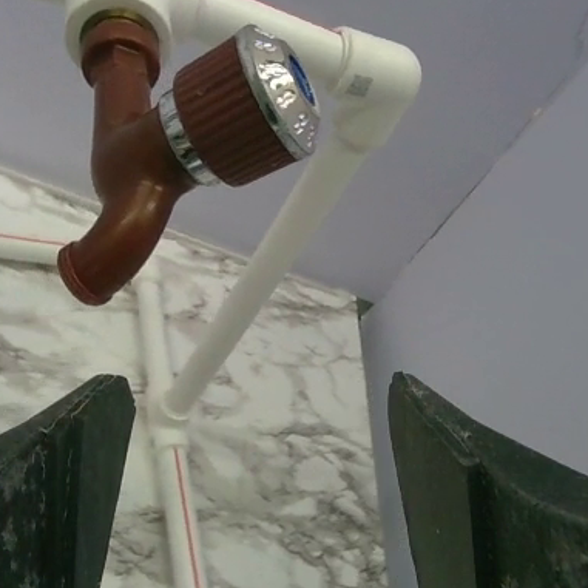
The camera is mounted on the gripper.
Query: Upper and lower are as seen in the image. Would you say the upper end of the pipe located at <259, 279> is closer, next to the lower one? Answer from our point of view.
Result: Yes
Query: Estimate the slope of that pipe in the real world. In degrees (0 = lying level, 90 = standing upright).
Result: 88 deg
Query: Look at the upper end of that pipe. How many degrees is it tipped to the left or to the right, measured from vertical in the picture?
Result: 33 deg right
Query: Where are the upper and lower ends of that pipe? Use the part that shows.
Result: <348, 142> and <170, 416>
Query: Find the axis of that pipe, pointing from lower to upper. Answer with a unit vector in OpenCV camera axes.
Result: [0.45, -0.61, -0.65]
